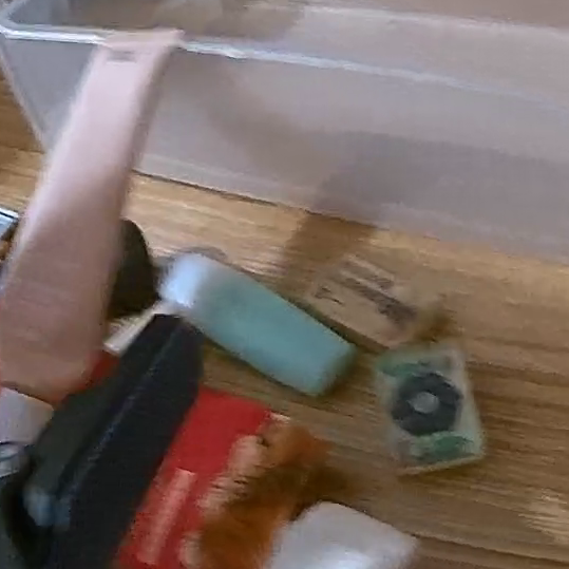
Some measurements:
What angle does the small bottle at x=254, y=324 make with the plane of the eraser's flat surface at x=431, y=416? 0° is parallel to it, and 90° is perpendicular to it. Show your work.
Ends: right x=339, y=379; left x=171, y=266
Axis, left to right (right, down, forward): x=0.74, y=0.44, z=-0.51
Other normal: x=-0.40, y=-0.50, z=-0.77
Result: 7°
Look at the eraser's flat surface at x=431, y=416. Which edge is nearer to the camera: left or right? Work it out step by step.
Normal (right, down, forward): x=-0.40, y=-0.50, z=-0.77
Result: the right edge
